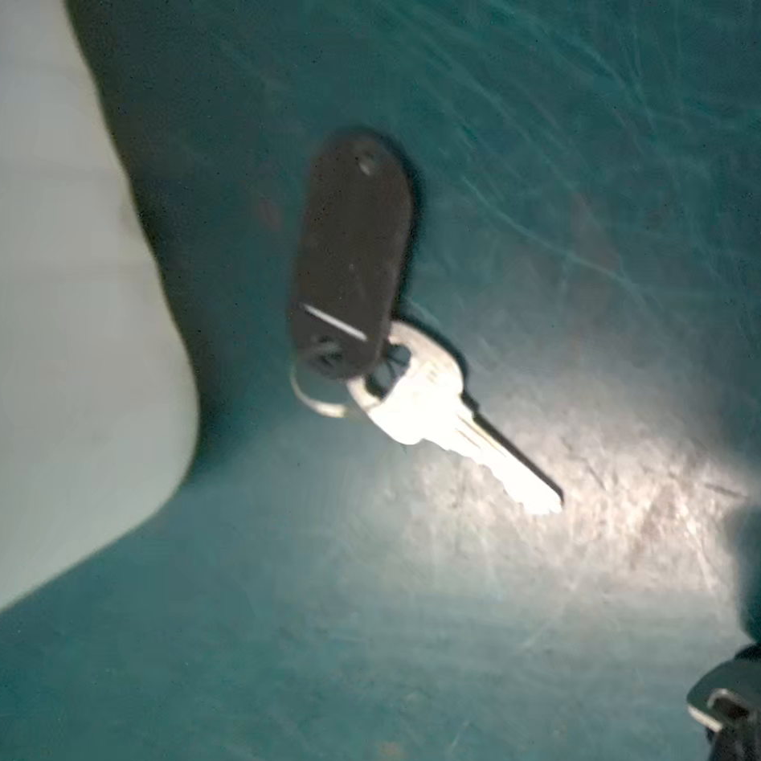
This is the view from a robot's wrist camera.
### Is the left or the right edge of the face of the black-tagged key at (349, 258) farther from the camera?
the left edge

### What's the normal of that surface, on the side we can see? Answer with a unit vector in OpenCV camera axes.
(-0.59, 0.21, -0.78)

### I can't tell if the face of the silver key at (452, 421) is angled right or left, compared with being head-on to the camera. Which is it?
left

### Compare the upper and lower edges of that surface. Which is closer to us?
the upper edge

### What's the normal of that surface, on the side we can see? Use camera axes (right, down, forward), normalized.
(-0.55, 0.25, -0.80)

